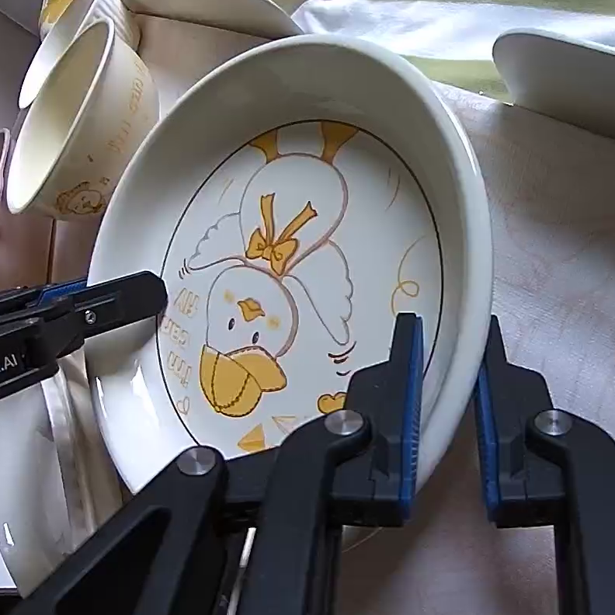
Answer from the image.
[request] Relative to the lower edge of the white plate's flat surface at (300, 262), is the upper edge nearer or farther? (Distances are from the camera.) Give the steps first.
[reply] Normal (right, down, forward): (-0.59, -0.13, -0.80)
Result: farther
